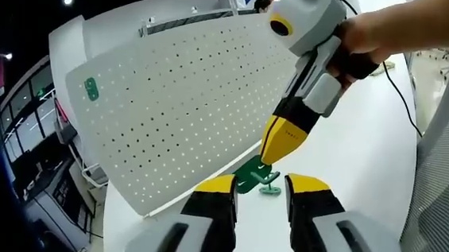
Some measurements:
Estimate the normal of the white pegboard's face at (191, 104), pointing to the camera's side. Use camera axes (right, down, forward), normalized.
(0.49, 0.16, -0.86)
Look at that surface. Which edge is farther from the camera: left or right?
Right.
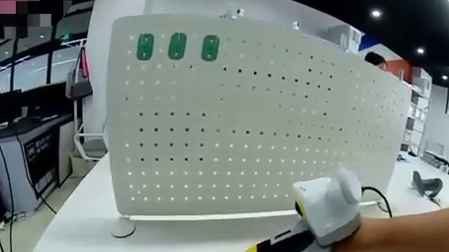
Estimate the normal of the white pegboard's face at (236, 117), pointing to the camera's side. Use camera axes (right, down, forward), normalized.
(0.17, 0.20, -0.97)
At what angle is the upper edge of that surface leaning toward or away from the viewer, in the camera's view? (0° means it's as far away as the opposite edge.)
Toward by 9 degrees.
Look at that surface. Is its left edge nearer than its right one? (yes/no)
Yes.
